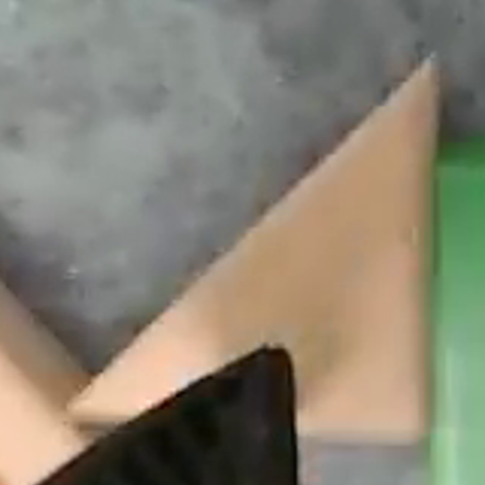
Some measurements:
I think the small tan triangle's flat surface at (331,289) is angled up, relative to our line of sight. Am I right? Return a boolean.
false

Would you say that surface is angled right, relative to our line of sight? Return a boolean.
false

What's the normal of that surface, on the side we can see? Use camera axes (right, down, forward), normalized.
x=-0.24, y=0.31, z=-0.92

